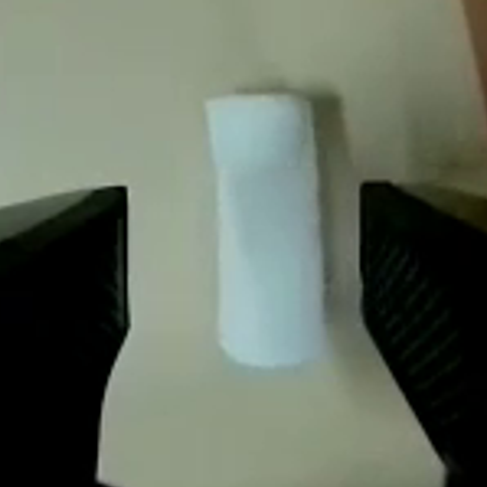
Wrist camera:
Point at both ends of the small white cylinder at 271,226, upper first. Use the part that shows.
268,94 and 274,368
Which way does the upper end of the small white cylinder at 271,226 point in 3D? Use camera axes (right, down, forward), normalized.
x=-0.02, y=-0.95, z=-0.31
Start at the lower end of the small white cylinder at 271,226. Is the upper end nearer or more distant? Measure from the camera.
Nearer.
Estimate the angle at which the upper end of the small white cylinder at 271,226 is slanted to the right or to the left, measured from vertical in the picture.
To the left by 1 degree.
